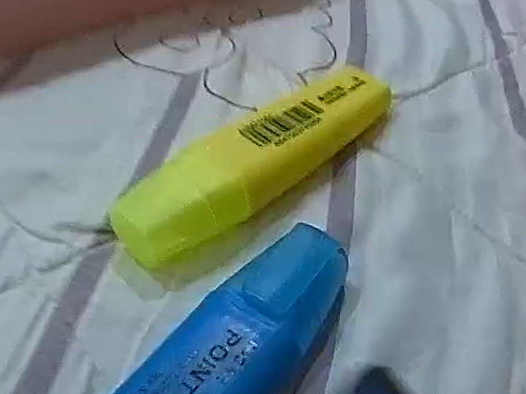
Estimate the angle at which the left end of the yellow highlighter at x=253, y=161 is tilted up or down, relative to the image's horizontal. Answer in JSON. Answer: {"direction": "down", "degrees": 33}
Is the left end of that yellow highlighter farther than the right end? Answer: Nope
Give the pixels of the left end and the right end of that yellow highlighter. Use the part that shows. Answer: x=122, y=244 and x=382, y=77
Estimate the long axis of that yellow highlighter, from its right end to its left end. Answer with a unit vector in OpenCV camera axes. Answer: x=-0.69, y=0.47, z=-0.55
